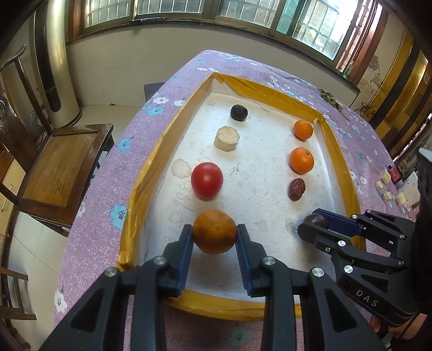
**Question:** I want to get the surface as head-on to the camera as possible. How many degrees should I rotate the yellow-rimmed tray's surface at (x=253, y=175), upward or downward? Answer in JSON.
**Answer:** {"turn": "down", "degrees": 38}

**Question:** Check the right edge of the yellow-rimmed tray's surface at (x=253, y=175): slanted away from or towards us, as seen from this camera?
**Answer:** Away.

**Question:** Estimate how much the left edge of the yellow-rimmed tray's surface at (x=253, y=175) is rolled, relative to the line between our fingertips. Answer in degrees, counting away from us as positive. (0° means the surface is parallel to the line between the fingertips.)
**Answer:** -10

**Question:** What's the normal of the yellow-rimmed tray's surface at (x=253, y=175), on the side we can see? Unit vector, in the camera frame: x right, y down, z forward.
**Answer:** [0.20, -0.57, -0.80]

